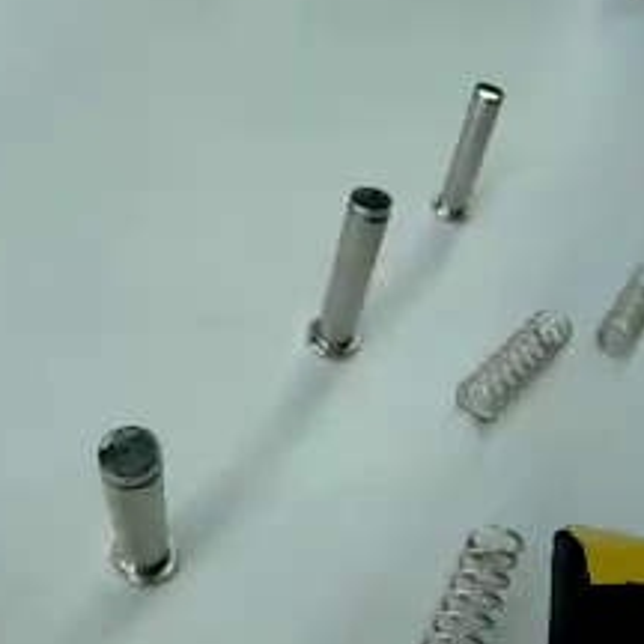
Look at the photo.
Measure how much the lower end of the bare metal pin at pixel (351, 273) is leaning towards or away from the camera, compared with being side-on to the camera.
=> Away by 45 deg
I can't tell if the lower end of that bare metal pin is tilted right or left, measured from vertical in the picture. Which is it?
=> Left
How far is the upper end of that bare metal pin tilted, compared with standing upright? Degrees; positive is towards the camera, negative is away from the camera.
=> 0
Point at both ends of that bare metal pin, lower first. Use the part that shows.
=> (327, 357) and (373, 188)
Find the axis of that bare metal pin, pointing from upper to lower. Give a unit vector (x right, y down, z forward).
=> [-0.16, 0.64, 0.75]
